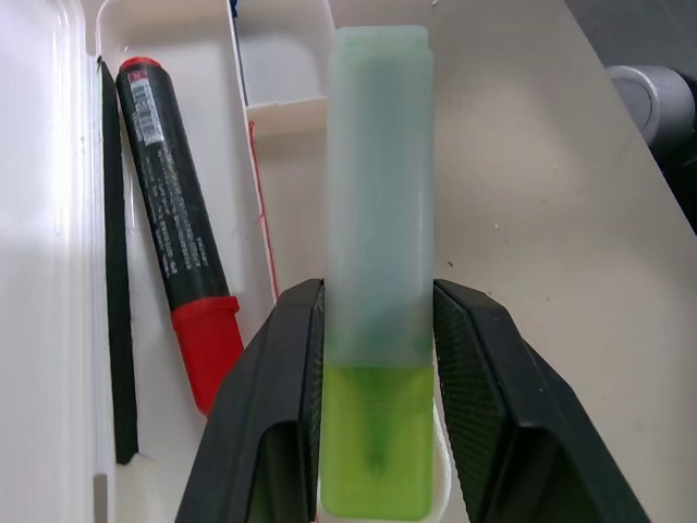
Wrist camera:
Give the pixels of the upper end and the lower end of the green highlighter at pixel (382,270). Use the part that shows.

(384,26) and (380,518)

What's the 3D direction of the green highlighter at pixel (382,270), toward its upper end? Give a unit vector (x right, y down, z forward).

[0.01, -1.00, 0.08]

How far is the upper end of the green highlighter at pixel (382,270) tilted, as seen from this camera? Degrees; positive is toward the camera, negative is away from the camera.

-5

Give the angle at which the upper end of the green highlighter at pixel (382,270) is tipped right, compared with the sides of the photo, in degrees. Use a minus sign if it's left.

0

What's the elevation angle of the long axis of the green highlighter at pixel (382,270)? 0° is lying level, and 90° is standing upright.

14 degrees

